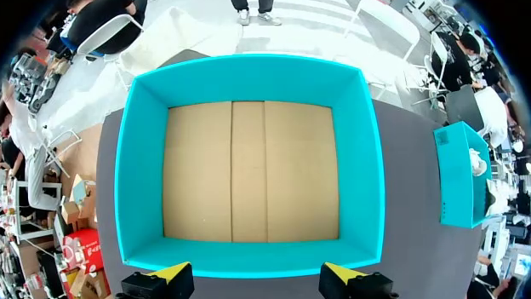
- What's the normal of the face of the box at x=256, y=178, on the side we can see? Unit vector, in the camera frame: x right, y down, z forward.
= [0.05, -0.26, -0.96]
